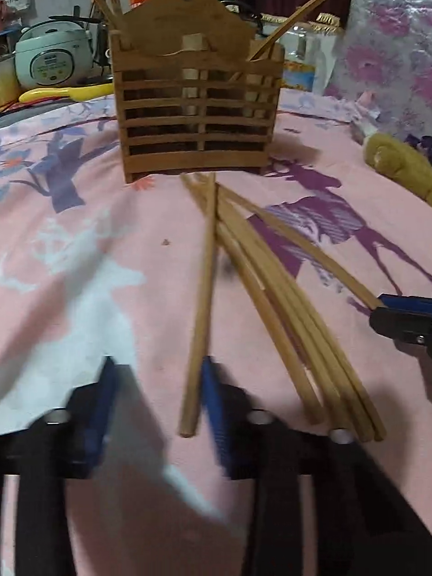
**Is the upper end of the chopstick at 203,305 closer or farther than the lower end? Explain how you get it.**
Ends: upper 214,173; lower 185,437
Axis, lower to upper (right, down, forward): [0.06, -0.78, 0.62]
Result: farther

